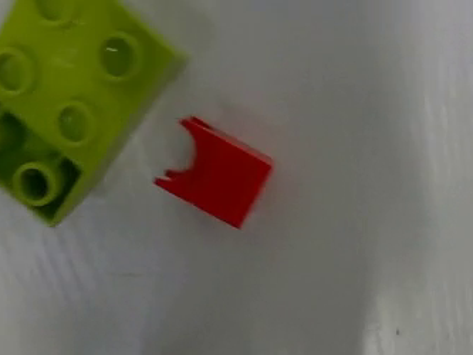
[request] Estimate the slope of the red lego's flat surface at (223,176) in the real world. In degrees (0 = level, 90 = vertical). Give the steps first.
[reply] Normal (right, down, forward): (-0.04, 0.09, -1.00)
Up: (-0.06, 0.12, -0.99)
Result: 2°
